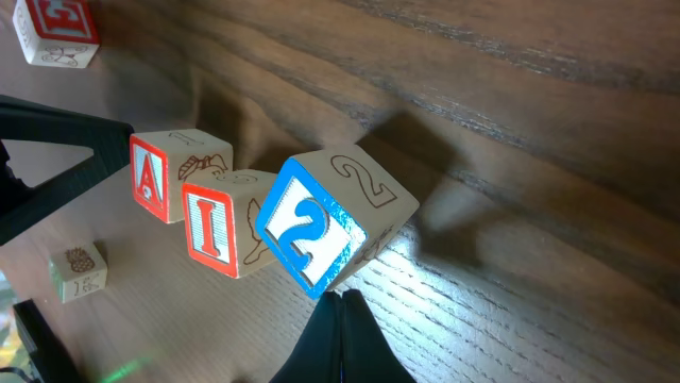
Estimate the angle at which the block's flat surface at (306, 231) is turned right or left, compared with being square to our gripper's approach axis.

36° left

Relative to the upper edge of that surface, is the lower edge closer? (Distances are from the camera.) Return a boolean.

False

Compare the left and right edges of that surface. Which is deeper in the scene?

Left

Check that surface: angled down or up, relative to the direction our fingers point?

Up

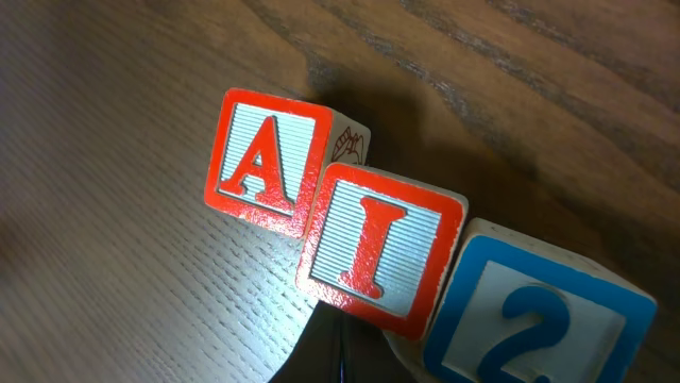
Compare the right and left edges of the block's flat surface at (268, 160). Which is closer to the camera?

Right

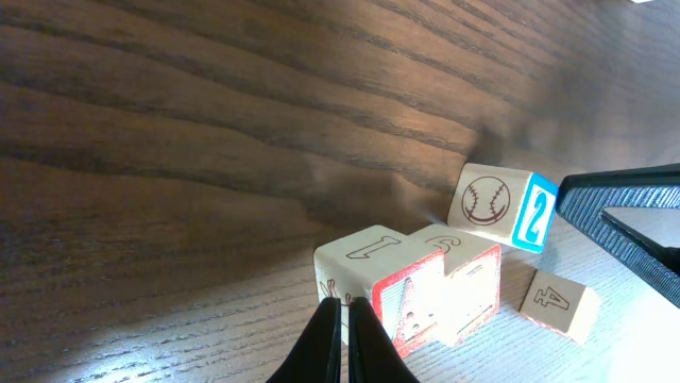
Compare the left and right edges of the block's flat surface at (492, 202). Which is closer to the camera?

Right

